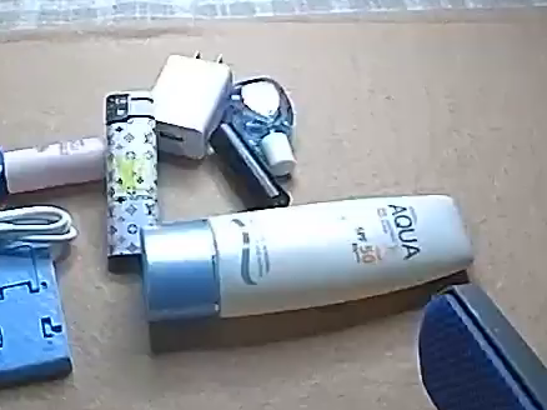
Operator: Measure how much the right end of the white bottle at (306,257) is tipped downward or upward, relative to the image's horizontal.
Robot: 10° up
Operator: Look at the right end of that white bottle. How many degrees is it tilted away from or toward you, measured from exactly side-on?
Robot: 16° away
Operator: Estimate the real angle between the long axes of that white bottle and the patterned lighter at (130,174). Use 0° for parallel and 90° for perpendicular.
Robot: 82°
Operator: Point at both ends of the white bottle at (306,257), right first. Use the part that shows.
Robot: (468,224) and (142,283)
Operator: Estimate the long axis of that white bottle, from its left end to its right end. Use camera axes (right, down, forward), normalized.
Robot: x=0.96, y=-0.14, z=0.23
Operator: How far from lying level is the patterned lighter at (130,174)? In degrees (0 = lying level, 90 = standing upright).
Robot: 18°
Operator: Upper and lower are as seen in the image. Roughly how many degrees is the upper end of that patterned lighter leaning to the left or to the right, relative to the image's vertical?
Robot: 1° right
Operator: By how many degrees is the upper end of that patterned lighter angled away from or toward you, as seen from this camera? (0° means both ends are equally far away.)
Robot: 23° away
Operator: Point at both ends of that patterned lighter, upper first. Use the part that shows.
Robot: (131,92) and (129,255)
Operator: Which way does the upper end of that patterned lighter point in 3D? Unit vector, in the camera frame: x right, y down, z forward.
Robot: x=-0.07, y=-0.94, z=0.34
